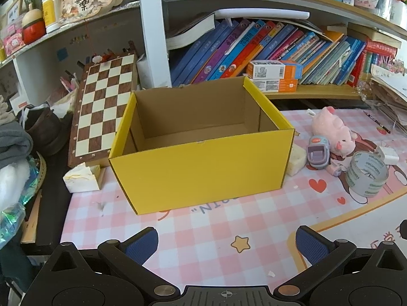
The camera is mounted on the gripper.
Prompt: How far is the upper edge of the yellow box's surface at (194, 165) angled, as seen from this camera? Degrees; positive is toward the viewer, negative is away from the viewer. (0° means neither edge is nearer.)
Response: 42

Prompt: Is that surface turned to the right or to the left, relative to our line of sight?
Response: to the right

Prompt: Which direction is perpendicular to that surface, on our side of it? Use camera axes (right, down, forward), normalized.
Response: (0.14, 0.62, -0.77)

